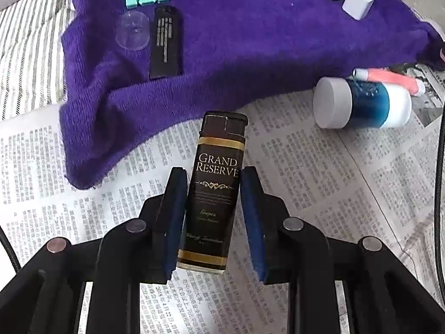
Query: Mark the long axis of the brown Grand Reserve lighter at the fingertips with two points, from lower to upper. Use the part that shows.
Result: (202, 271) and (223, 111)
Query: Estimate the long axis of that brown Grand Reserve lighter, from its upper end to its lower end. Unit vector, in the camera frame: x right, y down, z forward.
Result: [-0.12, 0.96, -0.25]
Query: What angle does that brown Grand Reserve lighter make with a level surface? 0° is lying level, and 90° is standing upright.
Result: 5°.
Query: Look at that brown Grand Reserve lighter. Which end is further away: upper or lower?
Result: The upper end.
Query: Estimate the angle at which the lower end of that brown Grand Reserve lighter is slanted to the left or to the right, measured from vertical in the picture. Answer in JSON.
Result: {"direction": "left", "degrees": 8}
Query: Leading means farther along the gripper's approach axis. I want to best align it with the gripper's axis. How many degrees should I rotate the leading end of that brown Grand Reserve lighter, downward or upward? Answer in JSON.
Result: {"turn": "down", "degrees": 48}
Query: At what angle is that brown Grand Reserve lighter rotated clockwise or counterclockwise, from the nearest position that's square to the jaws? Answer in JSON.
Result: {"direction": "CW", "degrees": 10}
